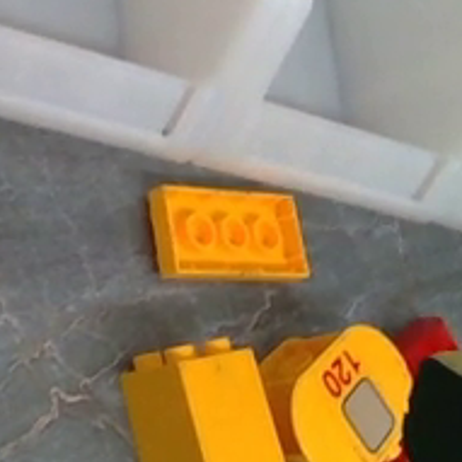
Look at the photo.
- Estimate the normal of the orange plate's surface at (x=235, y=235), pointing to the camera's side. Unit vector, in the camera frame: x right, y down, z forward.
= x=0.65, y=-0.20, z=-0.74
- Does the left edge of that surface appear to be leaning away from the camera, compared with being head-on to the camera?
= No.
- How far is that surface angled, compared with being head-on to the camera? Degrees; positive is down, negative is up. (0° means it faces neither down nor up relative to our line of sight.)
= -15
